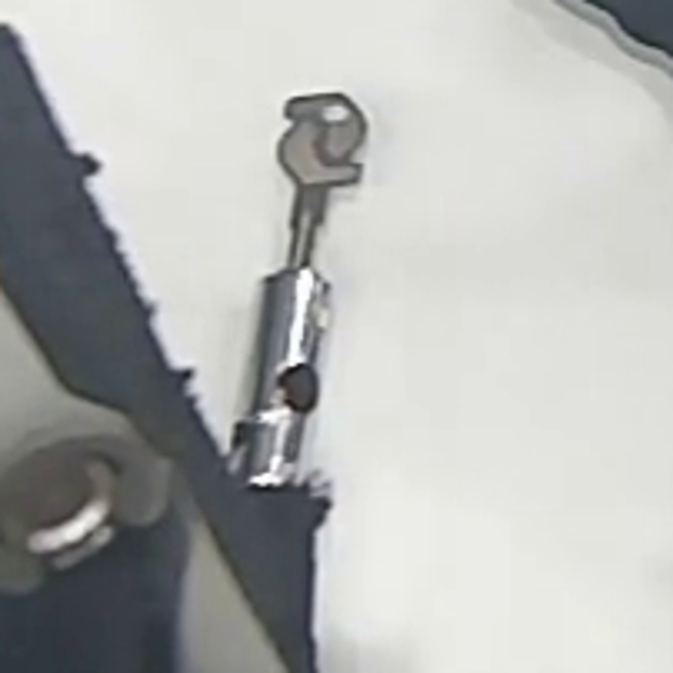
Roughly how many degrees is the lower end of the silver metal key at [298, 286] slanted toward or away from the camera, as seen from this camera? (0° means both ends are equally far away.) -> Toward by 22°.
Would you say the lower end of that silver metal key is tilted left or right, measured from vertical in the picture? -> Left.
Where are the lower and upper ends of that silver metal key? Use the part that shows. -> [265, 485] and [330, 92]
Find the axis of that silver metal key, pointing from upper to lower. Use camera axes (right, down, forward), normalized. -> x=-0.12, y=0.93, z=-0.34
